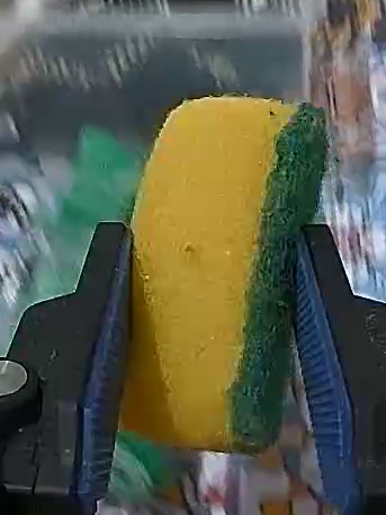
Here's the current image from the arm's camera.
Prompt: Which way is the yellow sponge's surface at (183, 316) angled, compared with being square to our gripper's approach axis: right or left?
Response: left

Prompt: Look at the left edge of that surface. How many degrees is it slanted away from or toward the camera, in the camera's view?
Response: away by 20°

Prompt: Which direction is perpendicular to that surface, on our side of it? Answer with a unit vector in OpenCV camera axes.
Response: (-0.34, -0.17, -0.93)

